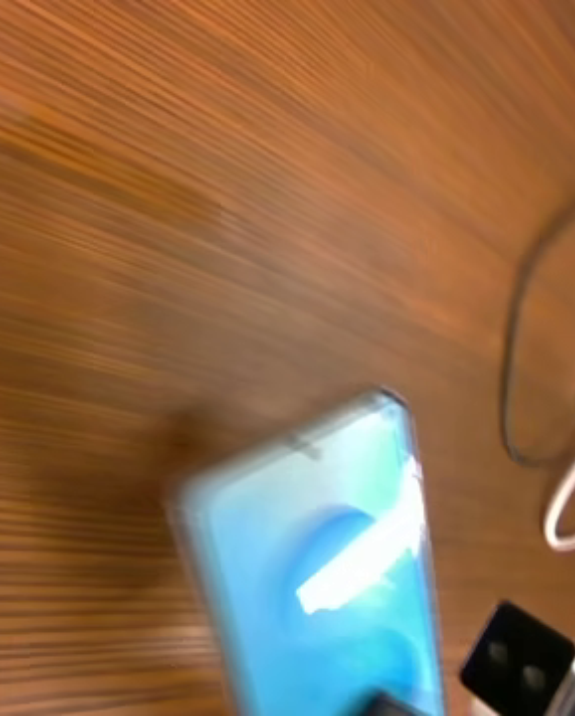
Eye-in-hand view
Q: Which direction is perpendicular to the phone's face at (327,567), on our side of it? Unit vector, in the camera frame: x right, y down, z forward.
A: (0.54, 0.19, -0.82)
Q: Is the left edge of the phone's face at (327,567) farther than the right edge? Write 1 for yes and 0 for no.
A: 0
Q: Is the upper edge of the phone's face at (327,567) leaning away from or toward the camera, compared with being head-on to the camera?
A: toward
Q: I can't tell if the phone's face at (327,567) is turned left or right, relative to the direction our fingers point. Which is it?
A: right
